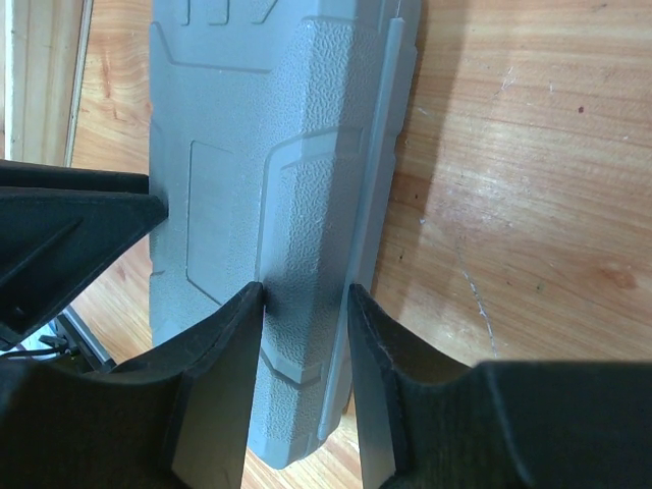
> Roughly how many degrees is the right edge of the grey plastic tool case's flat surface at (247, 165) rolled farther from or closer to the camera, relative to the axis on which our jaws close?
42 degrees closer
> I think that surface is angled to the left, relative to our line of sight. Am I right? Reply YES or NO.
YES
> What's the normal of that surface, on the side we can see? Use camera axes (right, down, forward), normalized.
x=-0.66, y=0.18, z=-0.73
